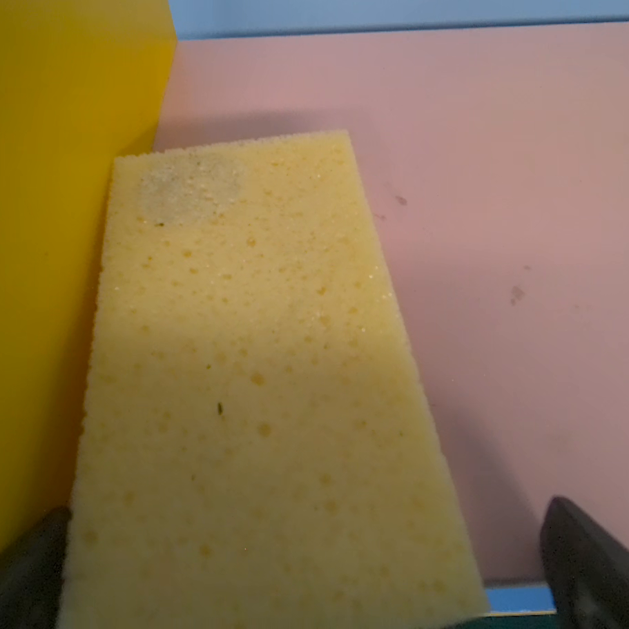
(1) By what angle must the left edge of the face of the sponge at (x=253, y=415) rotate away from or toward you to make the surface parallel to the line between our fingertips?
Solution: turn it toward me by 2 deg
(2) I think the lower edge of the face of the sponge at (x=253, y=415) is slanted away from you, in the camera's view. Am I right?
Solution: no
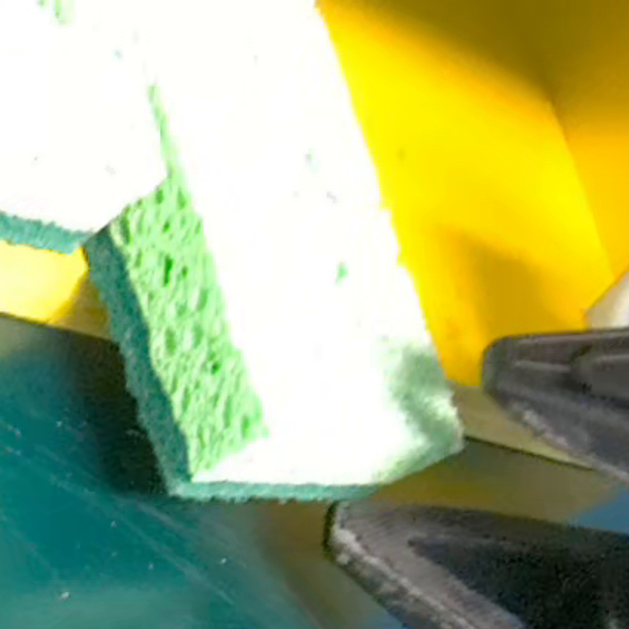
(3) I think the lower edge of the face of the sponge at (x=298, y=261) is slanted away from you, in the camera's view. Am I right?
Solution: no
